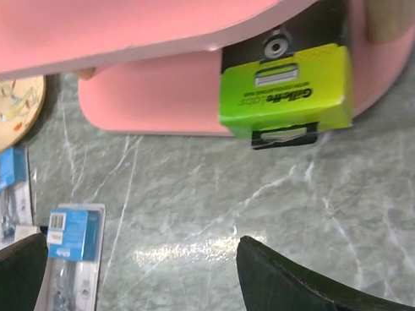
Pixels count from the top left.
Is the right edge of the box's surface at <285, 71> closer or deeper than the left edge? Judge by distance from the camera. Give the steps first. Normal (right, down, forward): [-0.42, -0.27, -0.87]
Result: closer
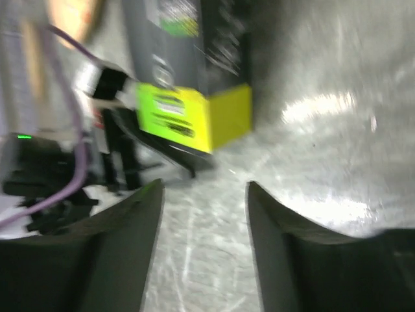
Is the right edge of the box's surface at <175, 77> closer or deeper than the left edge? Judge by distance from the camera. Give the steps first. Normal (right, down, forward): [-0.68, 0.38, -0.63]
Result: closer
